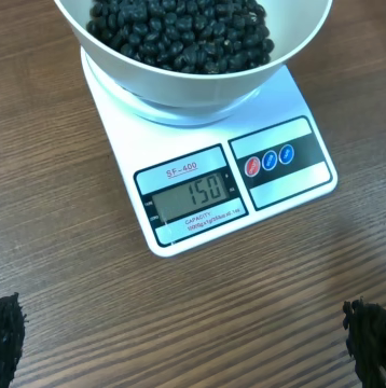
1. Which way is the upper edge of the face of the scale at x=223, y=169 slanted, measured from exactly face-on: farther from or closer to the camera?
Farther from the camera.
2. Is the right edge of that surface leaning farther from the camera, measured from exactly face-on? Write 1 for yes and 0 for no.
1
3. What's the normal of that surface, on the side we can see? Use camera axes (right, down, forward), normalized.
x=0.15, y=-0.18, z=-0.97
